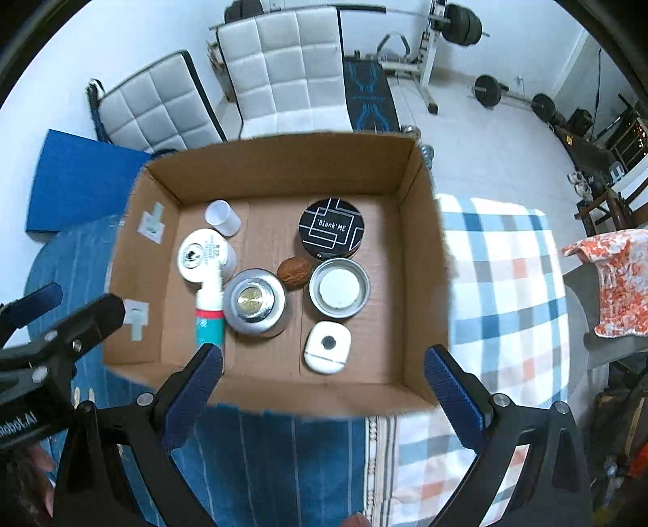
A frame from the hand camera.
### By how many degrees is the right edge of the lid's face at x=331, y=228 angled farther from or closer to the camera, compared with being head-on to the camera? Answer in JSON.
{"direction": "closer", "degrees": 3}

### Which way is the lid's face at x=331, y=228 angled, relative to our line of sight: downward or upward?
Up

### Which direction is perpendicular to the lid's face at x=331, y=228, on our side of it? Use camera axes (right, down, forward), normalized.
x=-0.08, y=-0.27, z=-0.96

